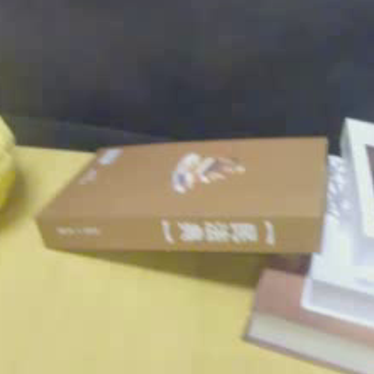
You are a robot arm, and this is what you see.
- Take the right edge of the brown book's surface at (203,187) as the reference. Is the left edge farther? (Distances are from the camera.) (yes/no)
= yes
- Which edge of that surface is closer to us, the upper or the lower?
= the lower edge
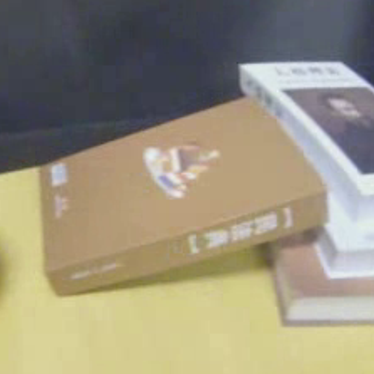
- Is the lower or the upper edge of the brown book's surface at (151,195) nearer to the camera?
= the lower edge
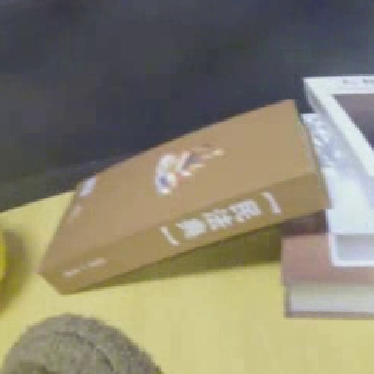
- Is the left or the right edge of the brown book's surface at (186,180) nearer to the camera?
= the right edge
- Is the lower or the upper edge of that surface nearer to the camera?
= the lower edge
